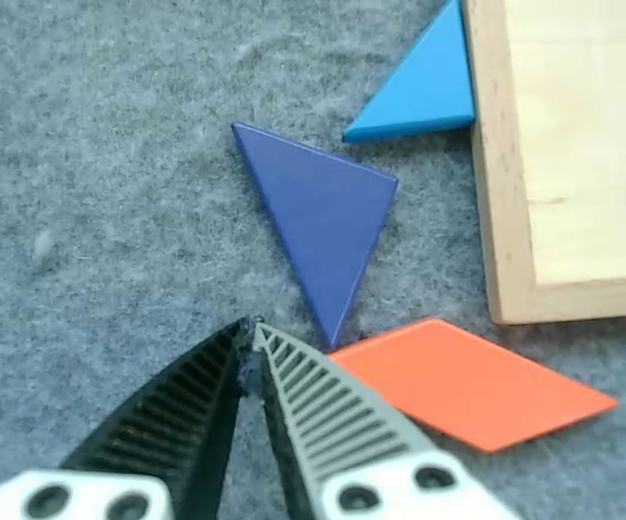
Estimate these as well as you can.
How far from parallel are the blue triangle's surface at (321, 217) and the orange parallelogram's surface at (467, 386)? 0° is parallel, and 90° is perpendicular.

2 deg

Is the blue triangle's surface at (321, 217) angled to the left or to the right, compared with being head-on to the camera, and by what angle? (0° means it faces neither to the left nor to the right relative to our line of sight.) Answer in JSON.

{"direction": "left", "degrees": 1}

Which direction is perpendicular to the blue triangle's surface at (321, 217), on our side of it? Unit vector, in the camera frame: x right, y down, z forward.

x=-0.03, y=-0.06, z=-1.00

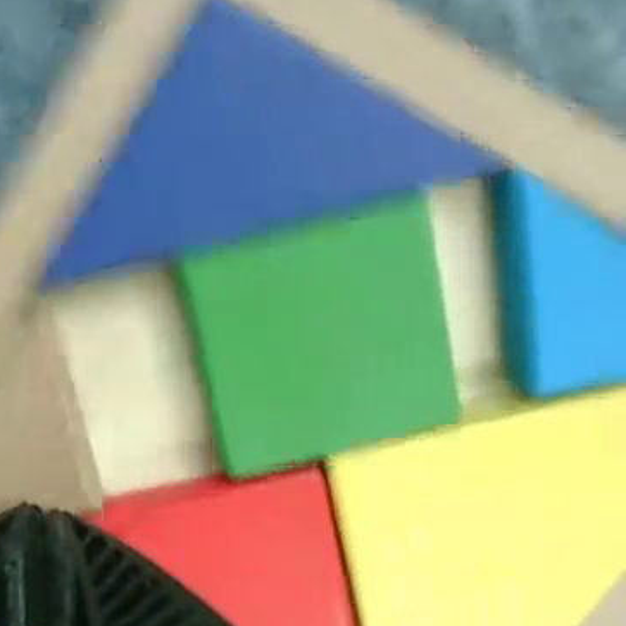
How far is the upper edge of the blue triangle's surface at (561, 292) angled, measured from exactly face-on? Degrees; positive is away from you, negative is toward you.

-8

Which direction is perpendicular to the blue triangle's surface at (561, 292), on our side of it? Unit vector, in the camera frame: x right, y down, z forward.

x=0.22, y=0.14, z=-0.97

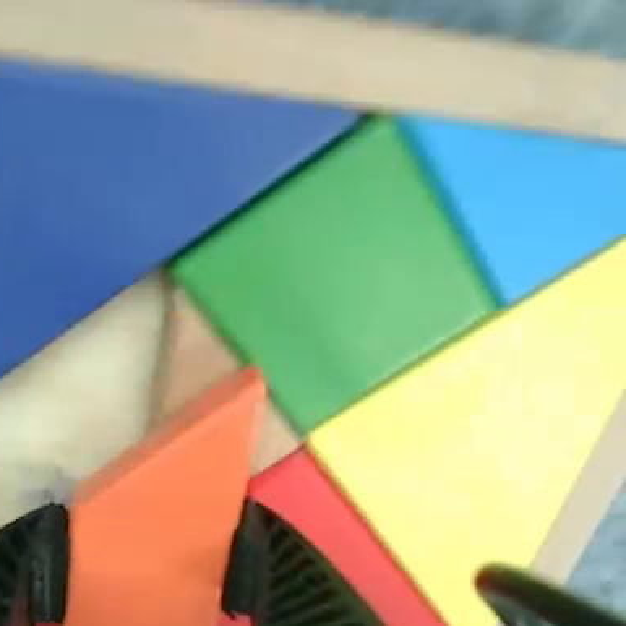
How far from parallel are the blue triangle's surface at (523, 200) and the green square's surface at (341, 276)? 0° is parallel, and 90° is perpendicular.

0 deg

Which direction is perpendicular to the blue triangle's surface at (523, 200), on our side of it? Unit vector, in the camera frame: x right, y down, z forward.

x=0.28, y=0.38, z=-0.88

